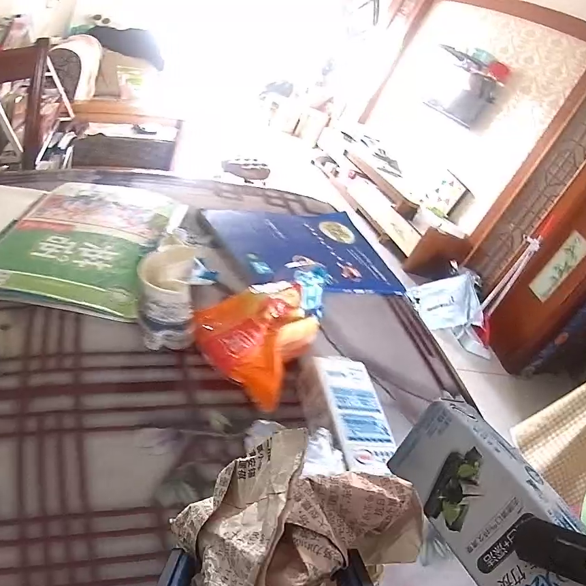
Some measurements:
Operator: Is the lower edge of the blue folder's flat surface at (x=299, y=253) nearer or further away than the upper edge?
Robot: Nearer
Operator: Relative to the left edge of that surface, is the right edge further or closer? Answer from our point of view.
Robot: Further
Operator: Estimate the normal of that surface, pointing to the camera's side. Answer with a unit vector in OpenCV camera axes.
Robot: [0.38, -0.76, -0.53]
